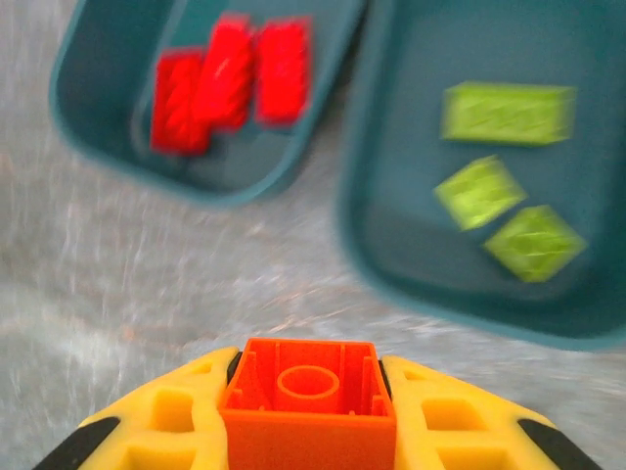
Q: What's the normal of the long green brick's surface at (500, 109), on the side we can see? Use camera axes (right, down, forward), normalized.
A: (-0.19, 0.00, -0.98)
